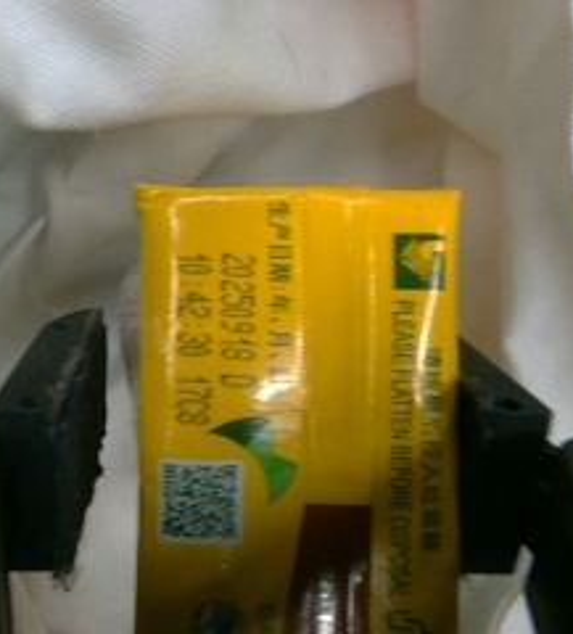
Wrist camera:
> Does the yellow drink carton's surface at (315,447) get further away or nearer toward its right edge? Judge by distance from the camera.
further away
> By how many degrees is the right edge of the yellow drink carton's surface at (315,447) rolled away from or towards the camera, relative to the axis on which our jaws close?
1 deg towards
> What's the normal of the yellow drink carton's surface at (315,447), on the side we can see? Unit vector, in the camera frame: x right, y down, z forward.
[0.15, 0.04, -0.99]
